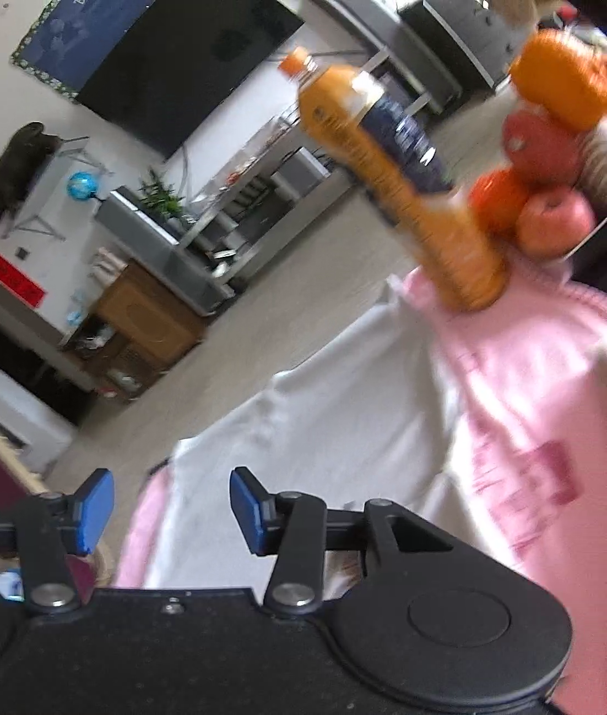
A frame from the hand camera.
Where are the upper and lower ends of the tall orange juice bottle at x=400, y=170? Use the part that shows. x=292, y=51 and x=484, y=307
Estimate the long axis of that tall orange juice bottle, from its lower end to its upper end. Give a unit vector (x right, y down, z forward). [-0.61, -0.67, -0.42]
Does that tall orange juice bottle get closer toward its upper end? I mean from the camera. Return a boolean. True
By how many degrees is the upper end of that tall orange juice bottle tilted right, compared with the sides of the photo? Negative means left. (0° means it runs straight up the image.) -37
